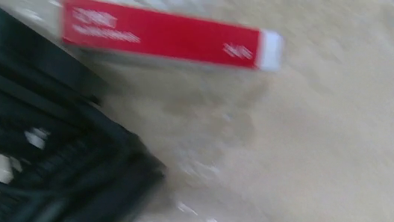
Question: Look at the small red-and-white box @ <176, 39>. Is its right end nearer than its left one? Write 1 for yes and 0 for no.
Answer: 0

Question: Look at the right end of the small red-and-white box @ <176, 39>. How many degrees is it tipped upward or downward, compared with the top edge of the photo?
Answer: down by 8°

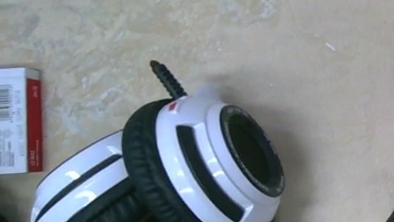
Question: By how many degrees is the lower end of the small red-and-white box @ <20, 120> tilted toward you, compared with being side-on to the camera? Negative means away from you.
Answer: 8

